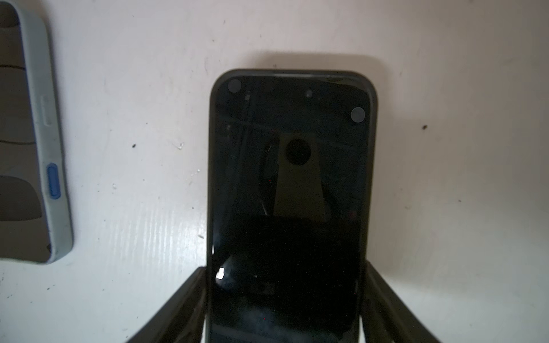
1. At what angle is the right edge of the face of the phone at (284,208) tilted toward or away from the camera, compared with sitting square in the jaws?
5 degrees toward the camera.
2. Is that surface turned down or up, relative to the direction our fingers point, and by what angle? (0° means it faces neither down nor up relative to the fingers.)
24 degrees up.
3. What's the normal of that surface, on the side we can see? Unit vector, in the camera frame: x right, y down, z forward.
(-0.12, 0.06, -0.99)
